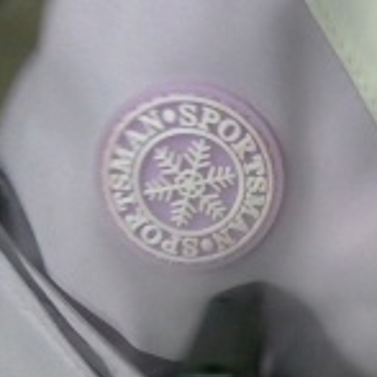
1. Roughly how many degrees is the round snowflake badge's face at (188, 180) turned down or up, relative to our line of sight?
down by 1 degree
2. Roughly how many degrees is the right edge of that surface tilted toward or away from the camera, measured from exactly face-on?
toward by 12 degrees
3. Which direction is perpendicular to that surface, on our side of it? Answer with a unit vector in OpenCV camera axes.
x=-0.21, y=0.03, z=-0.98
